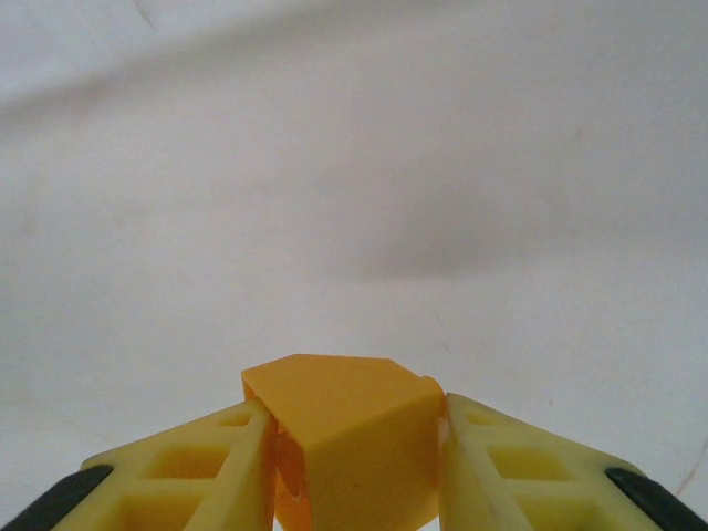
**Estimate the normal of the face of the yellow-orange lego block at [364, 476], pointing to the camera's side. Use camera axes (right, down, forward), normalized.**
x=0.51, y=0.11, z=-0.86

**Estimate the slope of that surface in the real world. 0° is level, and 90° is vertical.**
41 deg

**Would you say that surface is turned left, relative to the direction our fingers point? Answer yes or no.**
No

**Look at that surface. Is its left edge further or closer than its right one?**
Closer

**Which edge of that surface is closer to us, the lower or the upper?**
Upper

